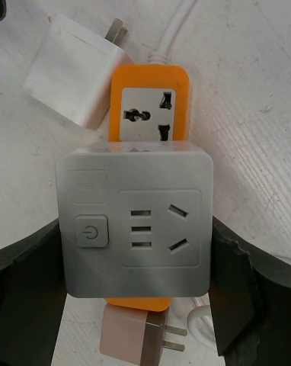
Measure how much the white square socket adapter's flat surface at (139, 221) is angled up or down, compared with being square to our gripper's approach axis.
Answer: 43° up
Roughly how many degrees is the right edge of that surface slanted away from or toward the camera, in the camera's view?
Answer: 3° toward
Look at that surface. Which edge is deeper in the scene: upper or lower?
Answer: lower
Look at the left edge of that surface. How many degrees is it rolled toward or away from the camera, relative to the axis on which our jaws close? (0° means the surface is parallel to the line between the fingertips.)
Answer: 0°
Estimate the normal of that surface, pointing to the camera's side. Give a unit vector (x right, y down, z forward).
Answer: x=-0.03, y=0.13, z=-0.99
